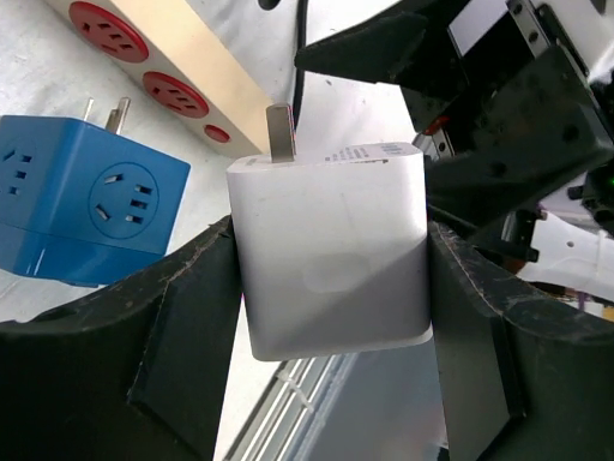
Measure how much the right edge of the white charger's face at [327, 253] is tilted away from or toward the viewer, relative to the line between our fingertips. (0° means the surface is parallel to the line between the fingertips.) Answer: 6 deg away
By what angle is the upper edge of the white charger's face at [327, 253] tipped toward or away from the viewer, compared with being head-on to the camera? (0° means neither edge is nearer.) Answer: 18 deg toward
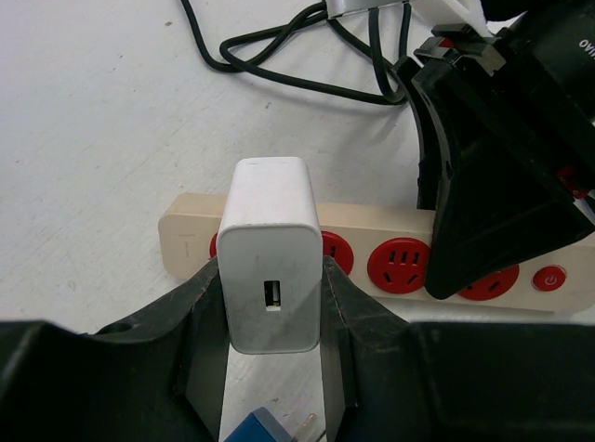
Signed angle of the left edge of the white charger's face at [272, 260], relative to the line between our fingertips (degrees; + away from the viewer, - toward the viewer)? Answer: -3
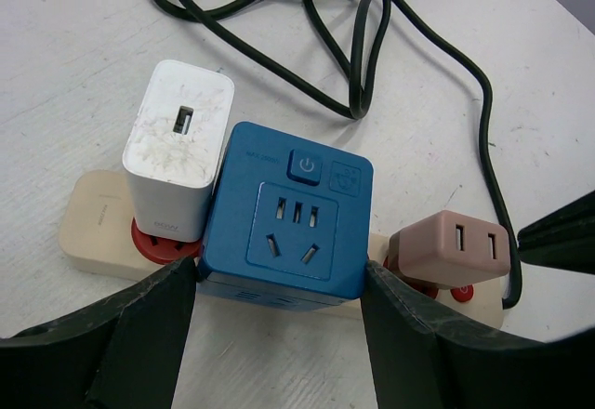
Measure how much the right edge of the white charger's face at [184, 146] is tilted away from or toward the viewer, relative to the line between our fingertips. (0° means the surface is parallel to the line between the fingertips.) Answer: 17 deg away
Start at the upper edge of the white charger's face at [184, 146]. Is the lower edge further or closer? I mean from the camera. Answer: Closer
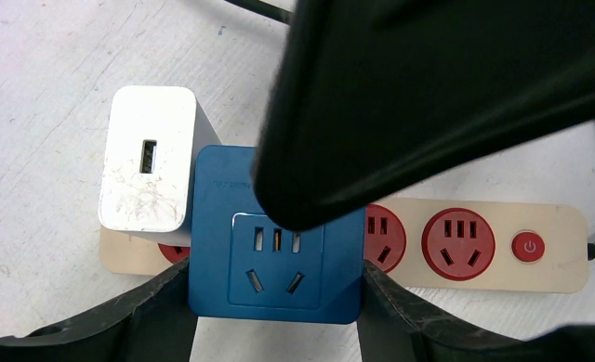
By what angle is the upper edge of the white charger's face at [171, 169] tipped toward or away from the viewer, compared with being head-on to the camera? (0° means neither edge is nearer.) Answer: 18 deg away
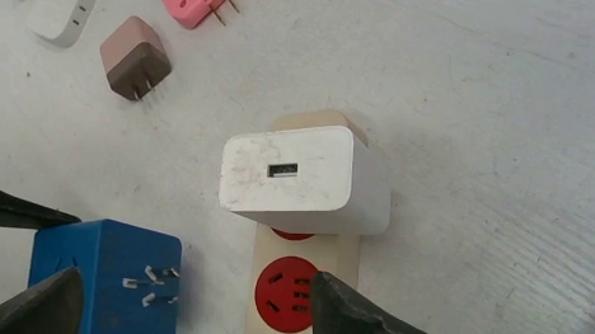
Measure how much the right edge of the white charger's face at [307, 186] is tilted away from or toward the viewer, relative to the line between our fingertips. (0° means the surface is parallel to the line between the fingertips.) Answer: 32 deg toward
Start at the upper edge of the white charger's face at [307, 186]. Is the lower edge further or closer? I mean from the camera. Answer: Closer
